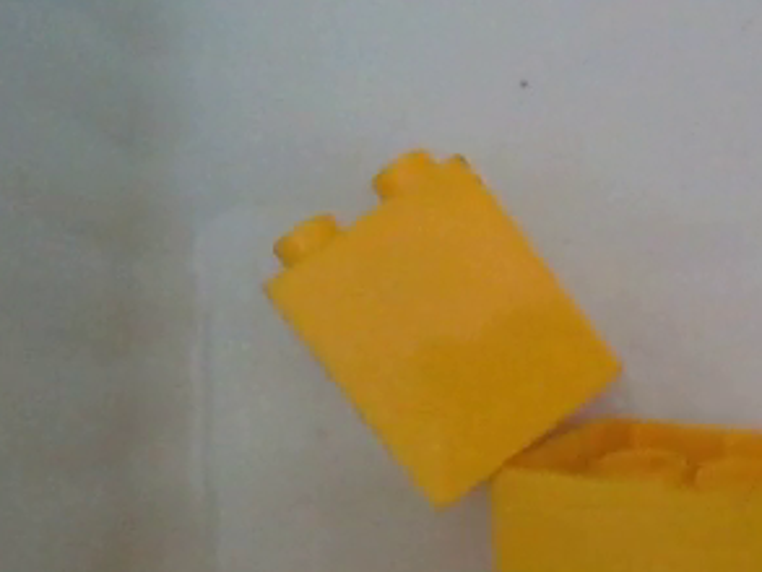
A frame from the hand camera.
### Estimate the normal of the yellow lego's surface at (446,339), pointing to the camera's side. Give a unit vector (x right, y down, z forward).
x=-0.14, y=-0.09, z=-0.99

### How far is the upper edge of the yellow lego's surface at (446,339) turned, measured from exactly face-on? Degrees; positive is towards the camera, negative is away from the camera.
-3

